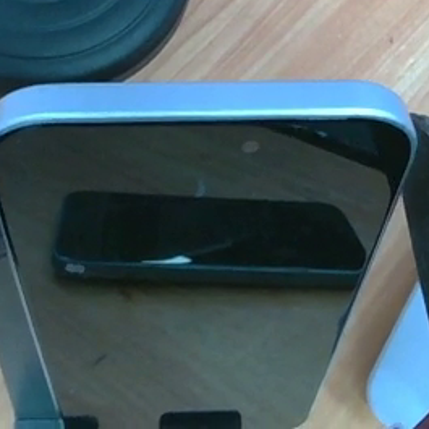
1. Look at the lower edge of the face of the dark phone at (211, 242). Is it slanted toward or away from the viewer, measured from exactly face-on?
Away.
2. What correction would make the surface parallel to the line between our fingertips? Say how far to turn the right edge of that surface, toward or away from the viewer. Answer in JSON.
{"turn": "none", "degrees": 0}
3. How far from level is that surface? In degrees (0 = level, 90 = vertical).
62°.
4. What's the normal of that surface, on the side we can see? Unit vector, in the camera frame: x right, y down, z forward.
(0.01, 0.84, -0.55)
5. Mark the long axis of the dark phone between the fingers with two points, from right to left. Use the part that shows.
(366, 247) and (54, 237)
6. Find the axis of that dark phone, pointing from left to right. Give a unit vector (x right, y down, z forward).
(1.00, 0.03, 0.06)
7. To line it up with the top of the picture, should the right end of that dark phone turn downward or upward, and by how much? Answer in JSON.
{"turn": "up", "degrees": 2}
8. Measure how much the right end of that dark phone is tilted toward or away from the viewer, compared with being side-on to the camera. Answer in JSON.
{"direction": "away", "degrees": 3}
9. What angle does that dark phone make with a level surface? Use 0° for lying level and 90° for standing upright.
5°.
